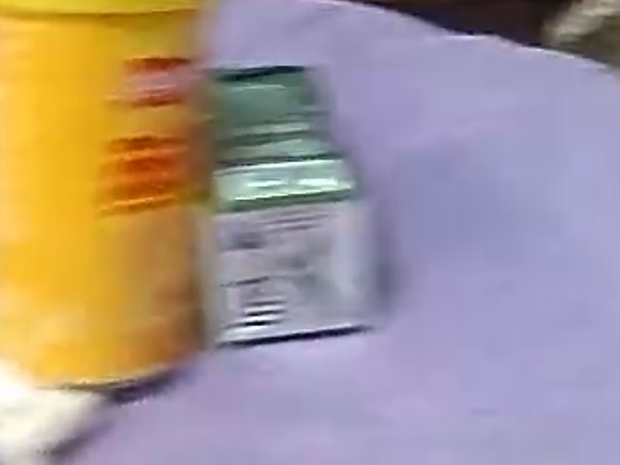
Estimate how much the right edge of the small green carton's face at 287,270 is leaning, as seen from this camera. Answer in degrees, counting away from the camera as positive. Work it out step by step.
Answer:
Normal (right, down, forward): x=0.13, y=0.42, z=-0.90
Result: 8
